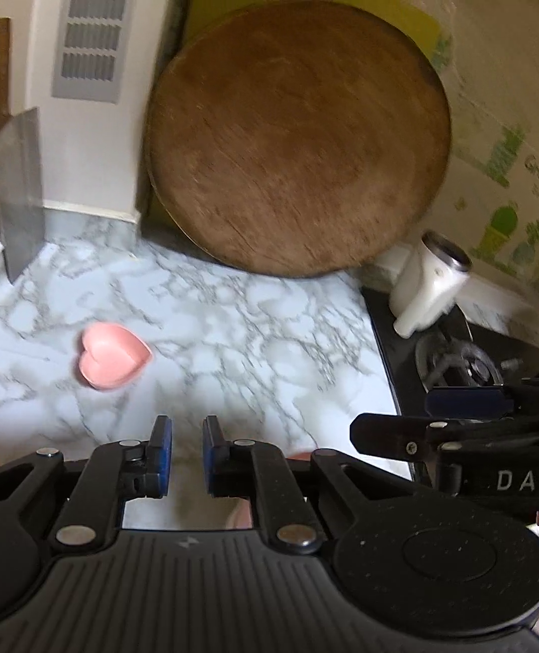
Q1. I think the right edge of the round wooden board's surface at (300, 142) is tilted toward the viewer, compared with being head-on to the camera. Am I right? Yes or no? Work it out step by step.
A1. Normal (right, down, forward): (0.15, 0.75, -0.64)
Result: No

